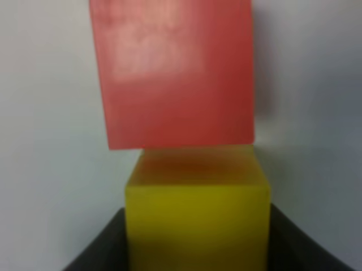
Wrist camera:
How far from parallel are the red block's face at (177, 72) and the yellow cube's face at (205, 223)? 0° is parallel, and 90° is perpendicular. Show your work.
Normal (right, down, forward): [-0.08, 0.30, -0.95]
Other normal: [-0.02, 0.18, -0.98]
Result: 8 degrees.
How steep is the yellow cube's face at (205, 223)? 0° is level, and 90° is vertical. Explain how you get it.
Normal (right, down, forward): [-0.02, 0.18, -0.98]
Up: [-0.04, 0.23, -0.97]
Result: 3 degrees.
